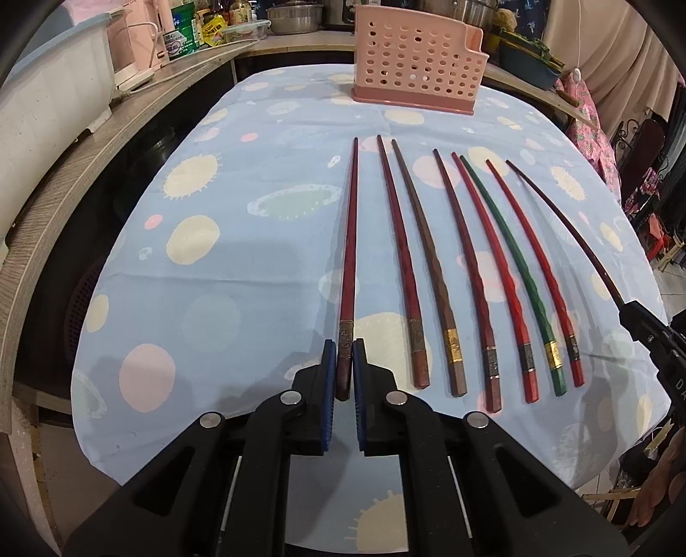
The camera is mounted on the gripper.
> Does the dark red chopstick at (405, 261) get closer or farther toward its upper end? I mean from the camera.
Farther
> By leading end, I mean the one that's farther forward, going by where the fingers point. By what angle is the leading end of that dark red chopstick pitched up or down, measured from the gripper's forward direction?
45° up
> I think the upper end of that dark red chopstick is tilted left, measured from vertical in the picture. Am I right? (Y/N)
Y
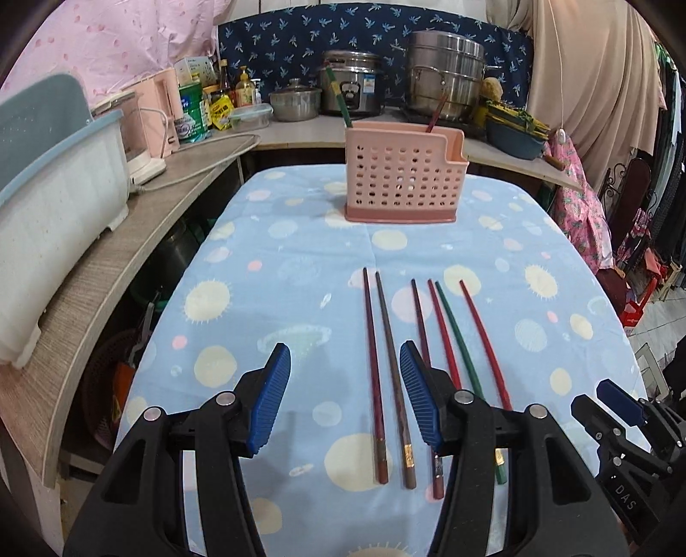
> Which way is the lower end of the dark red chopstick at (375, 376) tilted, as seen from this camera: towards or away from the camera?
Towards
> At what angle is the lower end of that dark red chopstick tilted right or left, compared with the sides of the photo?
5° right
